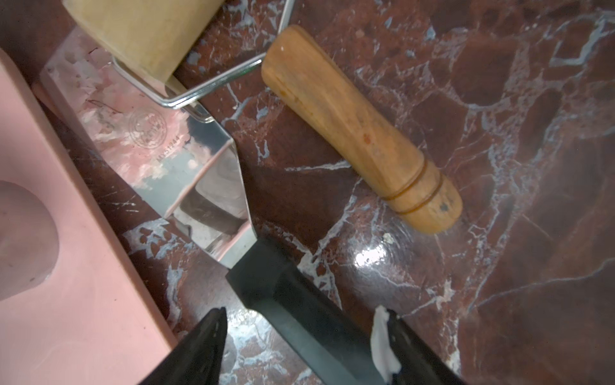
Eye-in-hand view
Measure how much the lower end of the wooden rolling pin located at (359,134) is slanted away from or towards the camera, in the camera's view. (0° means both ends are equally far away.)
7° away
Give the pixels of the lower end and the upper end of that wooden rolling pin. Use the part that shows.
(448,228) and (272,43)
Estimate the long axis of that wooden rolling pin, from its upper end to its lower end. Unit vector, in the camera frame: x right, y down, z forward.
x=0.73, y=0.68, z=0.09
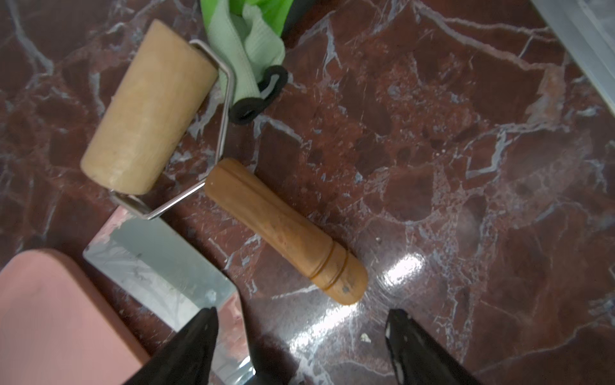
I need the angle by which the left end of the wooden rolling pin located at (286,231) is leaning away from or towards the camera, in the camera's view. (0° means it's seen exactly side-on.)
1° towards
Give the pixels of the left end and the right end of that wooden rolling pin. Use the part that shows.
(212,169) and (362,295)
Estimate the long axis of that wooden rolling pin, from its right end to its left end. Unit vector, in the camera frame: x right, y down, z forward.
x=-0.79, y=-0.61, z=0.00
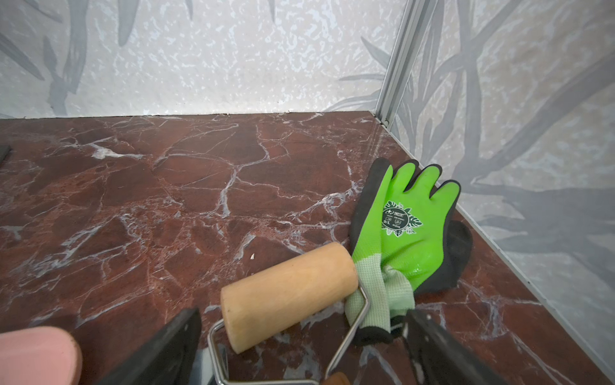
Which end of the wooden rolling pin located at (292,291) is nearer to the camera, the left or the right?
Left
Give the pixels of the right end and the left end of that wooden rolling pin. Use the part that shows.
(352,260) and (224,326)
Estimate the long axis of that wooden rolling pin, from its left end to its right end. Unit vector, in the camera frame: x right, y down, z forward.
x=0.88, y=-0.29, z=0.37
